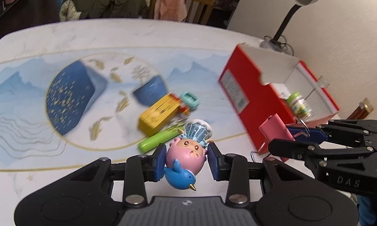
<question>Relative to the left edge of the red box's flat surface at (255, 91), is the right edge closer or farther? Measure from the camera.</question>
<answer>Closer</answer>
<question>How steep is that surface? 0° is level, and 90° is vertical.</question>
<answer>90 degrees</answer>
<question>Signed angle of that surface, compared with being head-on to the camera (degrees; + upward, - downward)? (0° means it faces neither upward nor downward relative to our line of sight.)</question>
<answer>-1</answer>
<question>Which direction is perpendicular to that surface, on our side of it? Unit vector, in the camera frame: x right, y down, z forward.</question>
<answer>[-0.91, 0.07, -0.42]</answer>
